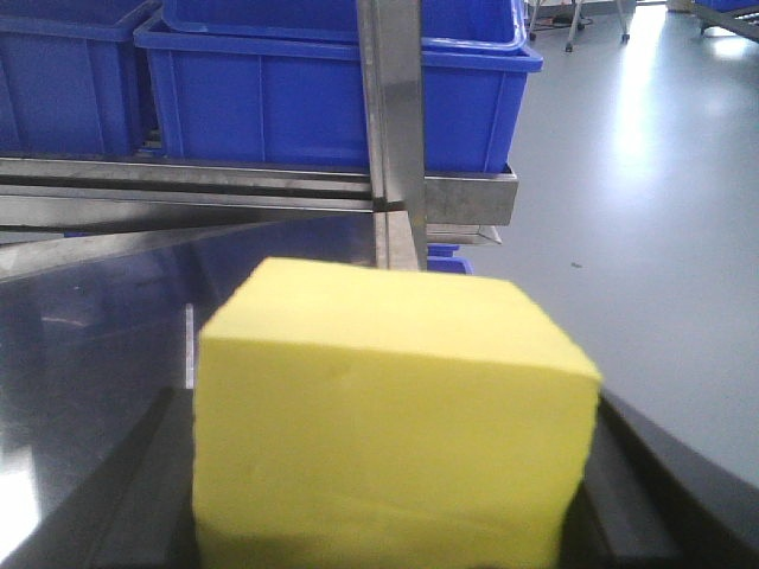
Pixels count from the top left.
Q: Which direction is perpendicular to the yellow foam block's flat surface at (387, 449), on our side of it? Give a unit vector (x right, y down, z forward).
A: x=0.03, y=0.37, z=-0.93
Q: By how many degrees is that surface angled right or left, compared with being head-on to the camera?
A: right by 3°
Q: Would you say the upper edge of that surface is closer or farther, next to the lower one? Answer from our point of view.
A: closer
